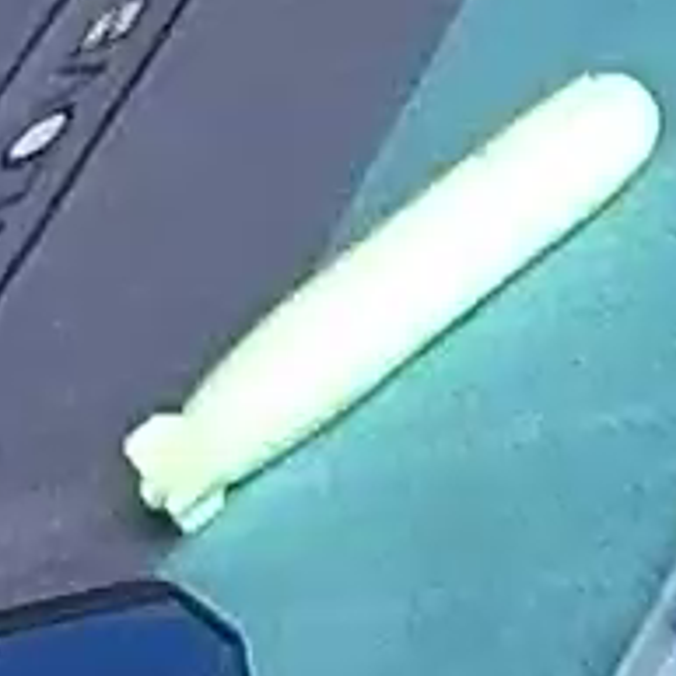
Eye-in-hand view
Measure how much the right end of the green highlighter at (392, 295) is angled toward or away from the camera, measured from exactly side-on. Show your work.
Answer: Ends: right (653, 97); left (141, 503)
Axis, left to right (right, down, forward): x=0.80, y=-0.60, z=0.08
Result: Away by 7°
